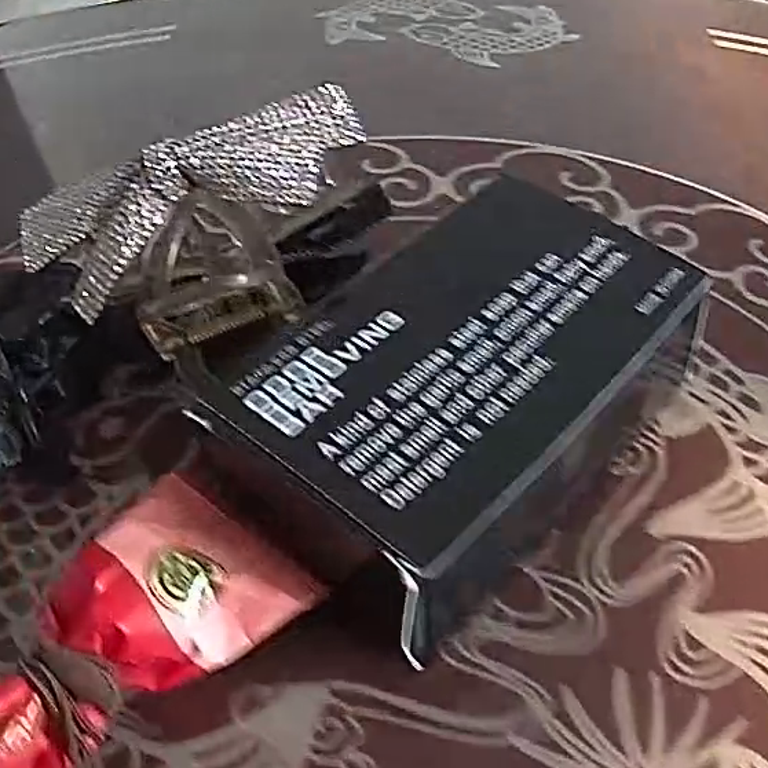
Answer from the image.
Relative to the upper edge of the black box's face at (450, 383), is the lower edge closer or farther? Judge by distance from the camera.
closer
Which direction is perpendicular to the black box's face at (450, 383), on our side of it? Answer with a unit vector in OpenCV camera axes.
[-0.04, -0.68, -0.73]
